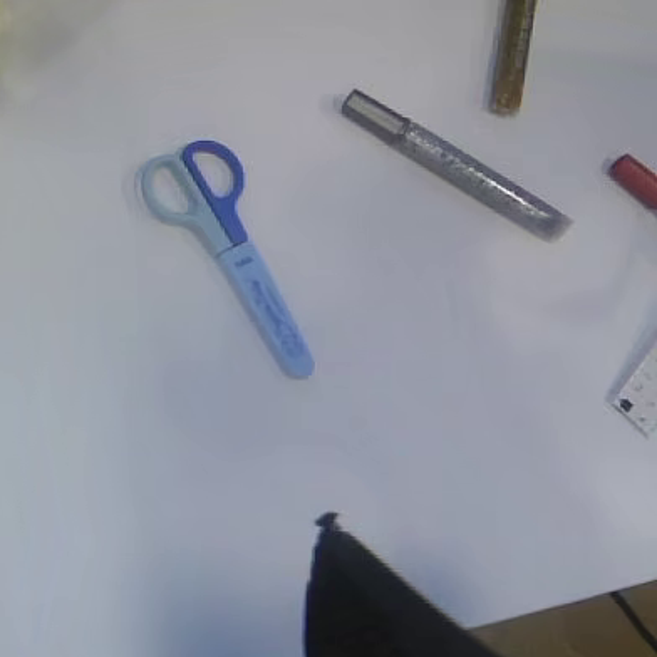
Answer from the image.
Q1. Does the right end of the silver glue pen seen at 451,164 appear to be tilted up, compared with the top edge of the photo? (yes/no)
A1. no

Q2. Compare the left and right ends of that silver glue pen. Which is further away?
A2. right

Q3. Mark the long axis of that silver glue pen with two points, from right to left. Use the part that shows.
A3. 563,232 and 345,100

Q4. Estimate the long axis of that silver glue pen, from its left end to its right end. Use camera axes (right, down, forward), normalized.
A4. [0.83, 0.51, 0.25]

